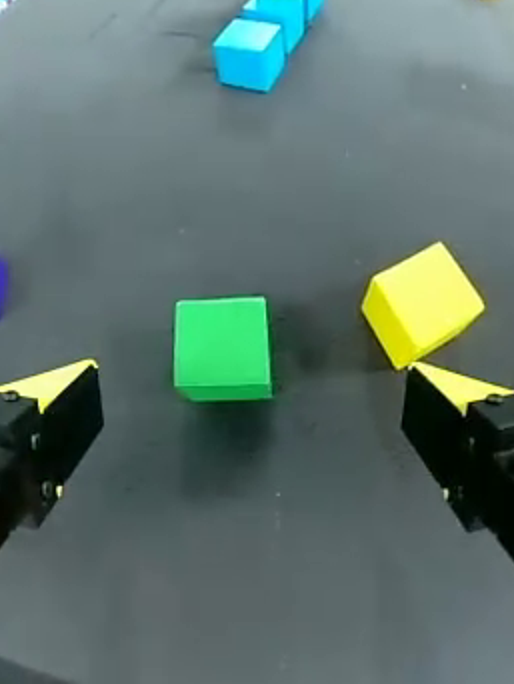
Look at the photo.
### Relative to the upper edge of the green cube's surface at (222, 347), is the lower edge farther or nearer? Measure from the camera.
nearer

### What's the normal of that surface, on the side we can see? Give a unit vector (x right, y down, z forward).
(-0.06, -0.27, -0.96)

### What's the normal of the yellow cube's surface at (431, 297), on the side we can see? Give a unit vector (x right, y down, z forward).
(-0.07, -0.29, -0.95)

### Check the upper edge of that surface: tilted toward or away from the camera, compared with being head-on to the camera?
away

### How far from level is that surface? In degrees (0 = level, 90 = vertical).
1 degree

